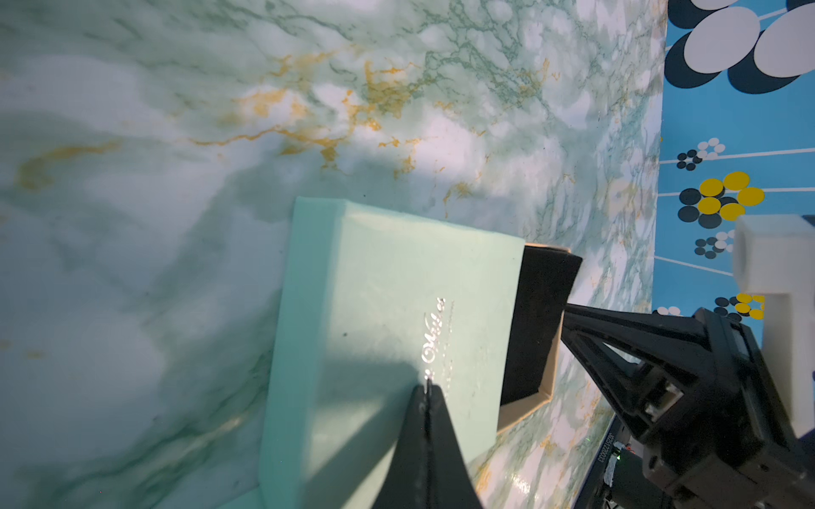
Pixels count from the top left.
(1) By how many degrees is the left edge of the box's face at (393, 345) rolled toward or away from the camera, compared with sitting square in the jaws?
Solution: toward the camera by 39°
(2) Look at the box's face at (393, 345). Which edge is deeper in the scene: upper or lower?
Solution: the lower edge
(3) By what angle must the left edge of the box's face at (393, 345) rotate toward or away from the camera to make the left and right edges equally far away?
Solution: turn it away from the camera by 38°
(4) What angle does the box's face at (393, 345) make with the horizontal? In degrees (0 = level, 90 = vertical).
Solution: 2°
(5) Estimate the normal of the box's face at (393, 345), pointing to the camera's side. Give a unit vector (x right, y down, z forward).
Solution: (0.61, 0.15, -0.78)
